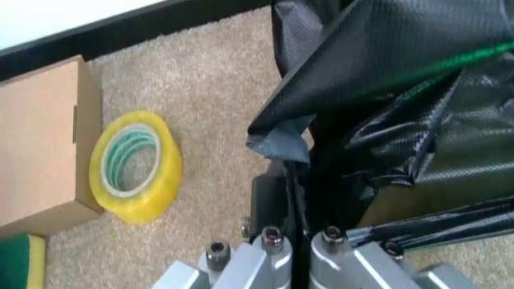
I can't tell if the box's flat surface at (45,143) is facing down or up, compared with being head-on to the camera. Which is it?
Up

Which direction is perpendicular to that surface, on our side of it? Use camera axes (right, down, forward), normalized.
(-0.05, -0.49, -0.87)

